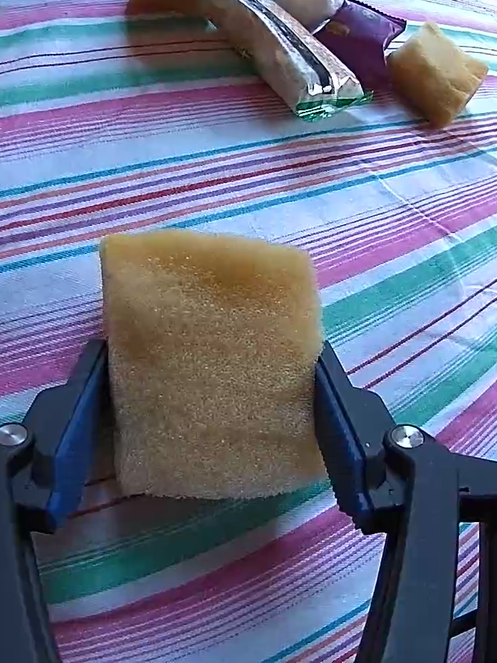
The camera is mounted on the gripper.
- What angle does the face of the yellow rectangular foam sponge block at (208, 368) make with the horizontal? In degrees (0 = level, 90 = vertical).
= 17 deg
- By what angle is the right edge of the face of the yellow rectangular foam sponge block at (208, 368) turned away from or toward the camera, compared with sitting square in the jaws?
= 7 deg away from the camera
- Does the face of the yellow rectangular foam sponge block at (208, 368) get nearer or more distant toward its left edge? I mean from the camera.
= Nearer
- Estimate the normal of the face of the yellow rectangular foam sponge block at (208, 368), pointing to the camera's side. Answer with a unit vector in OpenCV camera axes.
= [0.23, -0.05, -0.97]
